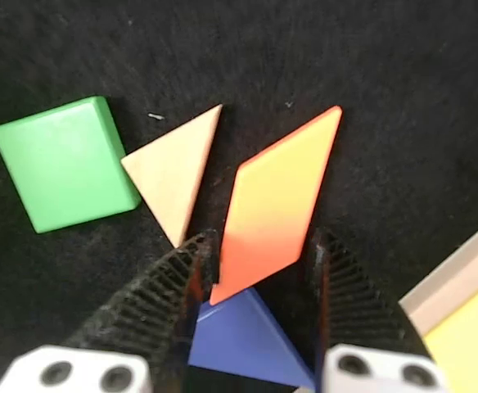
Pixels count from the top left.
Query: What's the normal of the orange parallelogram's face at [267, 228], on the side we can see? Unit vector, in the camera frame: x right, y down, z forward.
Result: [0.01, 0.26, -0.97]
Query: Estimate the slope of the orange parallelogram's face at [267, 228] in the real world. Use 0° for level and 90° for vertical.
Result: 4 degrees
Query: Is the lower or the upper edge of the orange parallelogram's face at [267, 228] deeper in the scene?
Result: lower
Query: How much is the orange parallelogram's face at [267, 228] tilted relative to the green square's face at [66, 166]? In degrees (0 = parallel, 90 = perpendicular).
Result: 5 degrees
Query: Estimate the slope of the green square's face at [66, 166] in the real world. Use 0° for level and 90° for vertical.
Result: 2 degrees
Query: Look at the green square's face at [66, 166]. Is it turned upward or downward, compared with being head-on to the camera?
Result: down
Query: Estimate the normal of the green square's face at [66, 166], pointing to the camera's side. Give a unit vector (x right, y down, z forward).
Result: [-0.07, 0.31, -0.95]
